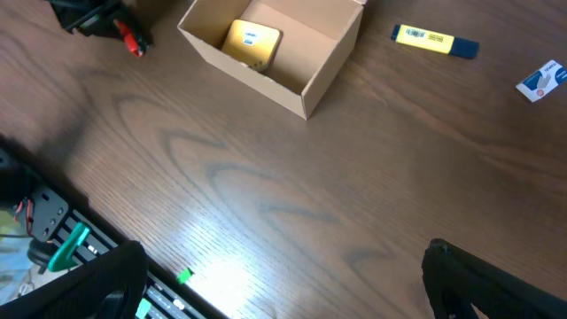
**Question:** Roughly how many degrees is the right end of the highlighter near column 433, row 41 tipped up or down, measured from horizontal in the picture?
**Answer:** down by 15 degrees

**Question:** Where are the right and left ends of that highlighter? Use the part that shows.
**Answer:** column 477, row 52 and column 393, row 30

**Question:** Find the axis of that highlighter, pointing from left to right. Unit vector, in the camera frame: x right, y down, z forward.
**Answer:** [0.92, 0.35, -0.20]

